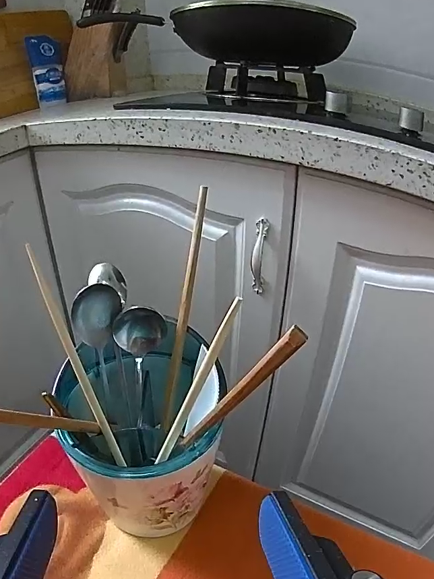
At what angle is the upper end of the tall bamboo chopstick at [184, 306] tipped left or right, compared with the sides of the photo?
right by 10 degrees
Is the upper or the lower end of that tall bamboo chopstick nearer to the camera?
upper
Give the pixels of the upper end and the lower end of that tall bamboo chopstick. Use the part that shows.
[204, 186] and [164, 428]
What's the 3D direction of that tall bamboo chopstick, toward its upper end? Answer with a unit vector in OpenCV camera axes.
[0.18, -0.98, -0.10]
